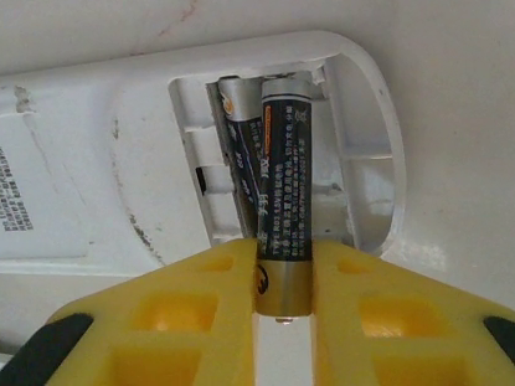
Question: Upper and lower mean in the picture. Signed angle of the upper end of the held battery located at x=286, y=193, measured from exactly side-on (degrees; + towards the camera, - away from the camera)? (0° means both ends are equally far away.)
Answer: -1

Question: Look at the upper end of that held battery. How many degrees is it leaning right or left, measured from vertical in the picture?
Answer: right by 1°

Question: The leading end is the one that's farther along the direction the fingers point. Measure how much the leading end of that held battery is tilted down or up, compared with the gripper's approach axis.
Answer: up by 50°

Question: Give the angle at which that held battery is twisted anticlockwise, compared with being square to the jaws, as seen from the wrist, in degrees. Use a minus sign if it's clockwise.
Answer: -2

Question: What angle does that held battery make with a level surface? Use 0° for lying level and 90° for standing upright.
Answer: 31°

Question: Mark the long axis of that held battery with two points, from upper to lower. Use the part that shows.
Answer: x=289, y=78 and x=283, y=319

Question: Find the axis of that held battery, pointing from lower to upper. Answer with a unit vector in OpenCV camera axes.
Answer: [0.03, -1.00, 0.02]

